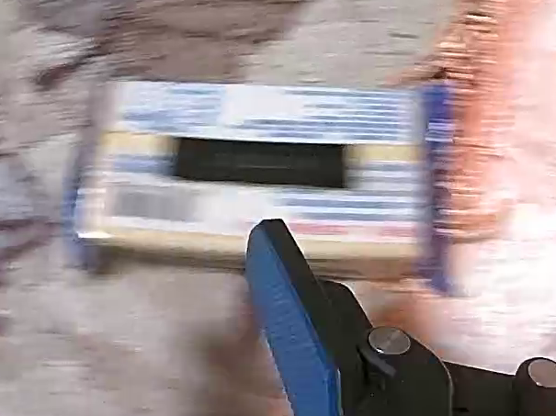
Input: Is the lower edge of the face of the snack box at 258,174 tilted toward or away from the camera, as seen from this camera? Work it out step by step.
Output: Normal (right, down, forward): (0.04, -0.27, -0.96)
Result: toward the camera
